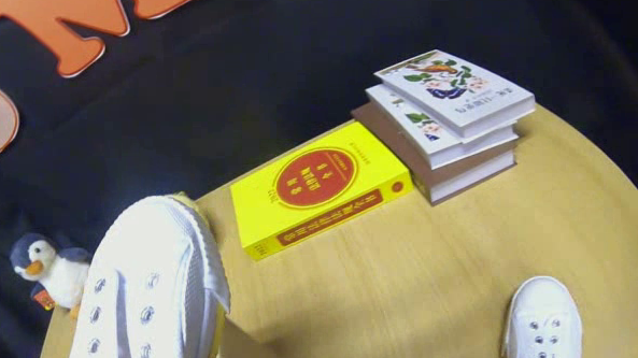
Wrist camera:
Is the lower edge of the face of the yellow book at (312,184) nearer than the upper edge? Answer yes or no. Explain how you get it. Normal (right, down, forward): (-0.37, -0.71, -0.59)
Result: yes
